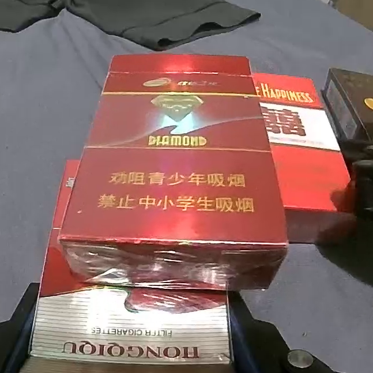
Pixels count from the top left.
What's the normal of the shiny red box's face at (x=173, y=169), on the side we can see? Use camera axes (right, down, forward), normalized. (0.02, -0.69, -0.72)
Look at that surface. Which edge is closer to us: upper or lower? lower
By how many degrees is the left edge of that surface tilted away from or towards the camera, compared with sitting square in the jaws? 6 degrees away
